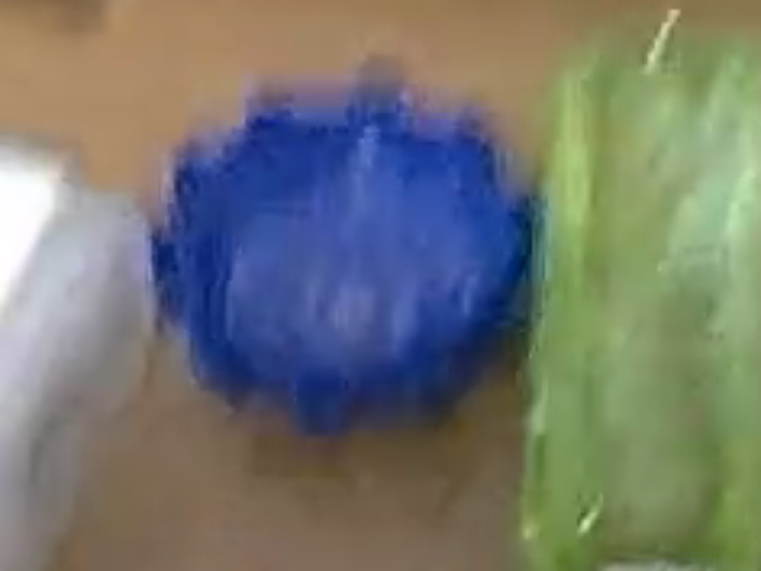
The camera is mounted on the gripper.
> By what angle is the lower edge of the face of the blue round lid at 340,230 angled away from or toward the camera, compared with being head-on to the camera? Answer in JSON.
{"direction": "toward", "degrees": 35}
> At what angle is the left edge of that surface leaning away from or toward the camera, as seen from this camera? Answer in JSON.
{"direction": "away", "degrees": 6}
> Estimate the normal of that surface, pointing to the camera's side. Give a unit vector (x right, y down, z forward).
x=-0.08, y=-0.55, z=-0.83
